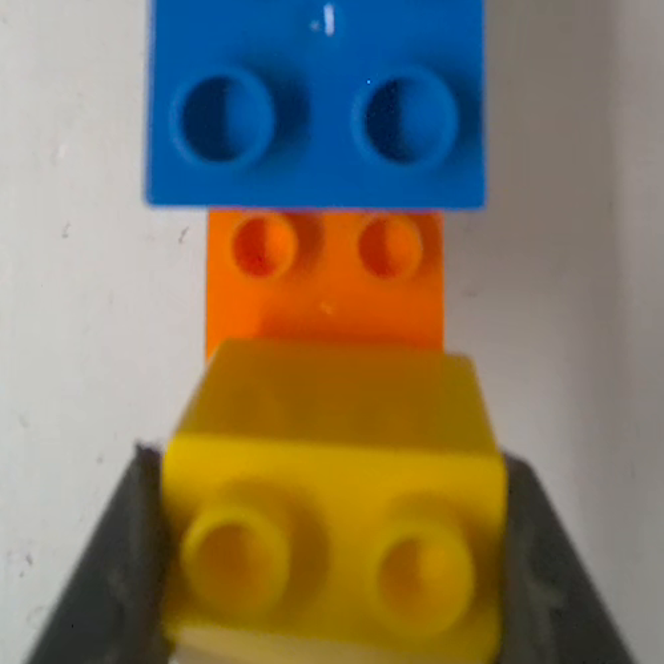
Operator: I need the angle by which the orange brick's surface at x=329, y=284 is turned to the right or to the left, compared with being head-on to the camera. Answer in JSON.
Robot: {"direction": "left", "degrees": 2}
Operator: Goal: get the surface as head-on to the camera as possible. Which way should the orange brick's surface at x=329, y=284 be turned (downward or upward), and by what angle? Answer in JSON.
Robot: {"turn": "up", "degrees": 15}
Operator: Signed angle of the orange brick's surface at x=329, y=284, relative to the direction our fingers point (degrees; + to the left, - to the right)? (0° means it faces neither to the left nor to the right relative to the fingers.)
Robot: 3
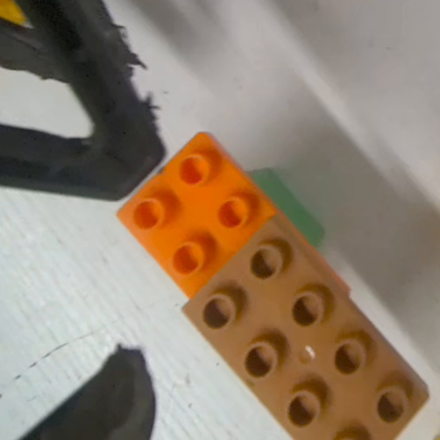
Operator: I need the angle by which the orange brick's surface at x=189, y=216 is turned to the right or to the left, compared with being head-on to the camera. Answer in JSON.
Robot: {"direction": "left", "degrees": 17}
